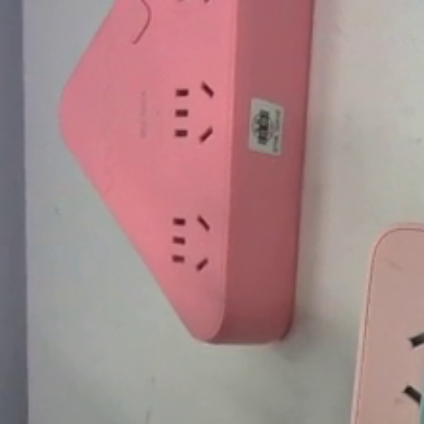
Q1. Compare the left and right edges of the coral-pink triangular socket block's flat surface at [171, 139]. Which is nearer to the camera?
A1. the right edge

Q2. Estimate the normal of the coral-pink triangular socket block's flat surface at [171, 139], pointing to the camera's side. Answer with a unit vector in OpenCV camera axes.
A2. (-0.81, -0.07, -0.59)

